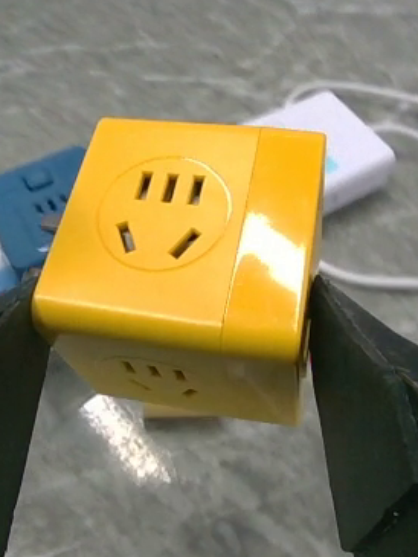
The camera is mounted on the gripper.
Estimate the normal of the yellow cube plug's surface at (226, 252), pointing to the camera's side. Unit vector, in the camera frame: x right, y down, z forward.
x=-0.10, y=-0.46, z=-0.88

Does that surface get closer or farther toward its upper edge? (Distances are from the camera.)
Farther

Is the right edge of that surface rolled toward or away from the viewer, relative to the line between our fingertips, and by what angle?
6° toward the viewer

